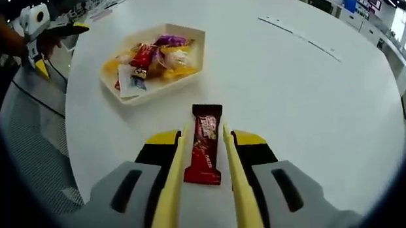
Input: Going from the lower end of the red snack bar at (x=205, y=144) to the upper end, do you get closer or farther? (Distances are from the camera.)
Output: farther
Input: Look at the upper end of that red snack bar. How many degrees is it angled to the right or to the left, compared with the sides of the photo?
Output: right by 5 deg
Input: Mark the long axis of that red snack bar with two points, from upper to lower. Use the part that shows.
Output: (x=208, y=104) and (x=202, y=184)
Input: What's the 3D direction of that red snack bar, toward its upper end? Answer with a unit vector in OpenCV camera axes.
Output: (0.09, -0.89, 0.44)
